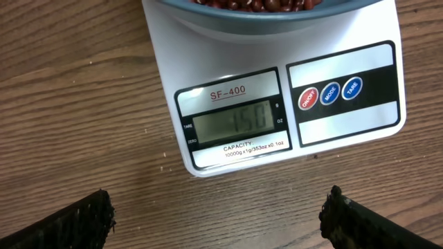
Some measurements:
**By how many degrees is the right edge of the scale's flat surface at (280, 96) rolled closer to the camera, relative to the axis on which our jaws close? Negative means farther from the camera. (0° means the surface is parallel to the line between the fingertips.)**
0

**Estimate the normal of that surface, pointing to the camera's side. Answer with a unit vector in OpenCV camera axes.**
x=-0.01, y=0.17, z=-0.98

